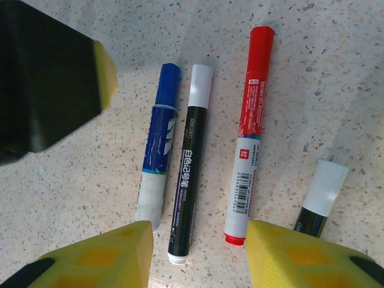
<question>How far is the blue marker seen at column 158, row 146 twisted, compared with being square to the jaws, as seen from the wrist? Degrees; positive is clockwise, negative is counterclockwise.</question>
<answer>10</answer>
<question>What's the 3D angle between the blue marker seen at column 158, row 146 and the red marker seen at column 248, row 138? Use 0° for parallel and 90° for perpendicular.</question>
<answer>1 degree</answer>
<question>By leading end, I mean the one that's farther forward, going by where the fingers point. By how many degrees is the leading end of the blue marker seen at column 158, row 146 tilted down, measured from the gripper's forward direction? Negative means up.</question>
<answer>-59</answer>
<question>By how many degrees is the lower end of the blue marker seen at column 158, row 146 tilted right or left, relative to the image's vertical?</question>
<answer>left by 8 degrees</answer>
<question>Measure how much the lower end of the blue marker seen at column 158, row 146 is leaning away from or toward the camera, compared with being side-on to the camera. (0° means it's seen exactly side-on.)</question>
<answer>toward the camera by 3 degrees</answer>
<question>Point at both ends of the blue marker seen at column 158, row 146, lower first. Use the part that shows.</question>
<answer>column 146, row 230 and column 171, row 63</answer>
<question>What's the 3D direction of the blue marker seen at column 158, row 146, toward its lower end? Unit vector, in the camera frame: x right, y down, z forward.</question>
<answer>[-0.14, 0.99, -0.08]</answer>
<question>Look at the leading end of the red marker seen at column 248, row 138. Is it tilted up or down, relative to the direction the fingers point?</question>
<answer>up</answer>
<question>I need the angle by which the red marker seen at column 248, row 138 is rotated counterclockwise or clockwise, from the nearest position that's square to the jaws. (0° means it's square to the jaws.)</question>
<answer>clockwise by 10 degrees</answer>
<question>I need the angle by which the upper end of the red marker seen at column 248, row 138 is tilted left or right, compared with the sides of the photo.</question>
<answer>right by 8 degrees</answer>
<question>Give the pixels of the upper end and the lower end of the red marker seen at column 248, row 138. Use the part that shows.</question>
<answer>column 262, row 26 and column 234, row 244</answer>
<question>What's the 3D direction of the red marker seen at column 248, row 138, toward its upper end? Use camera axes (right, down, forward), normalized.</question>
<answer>[0.14, -0.99, 0.06]</answer>
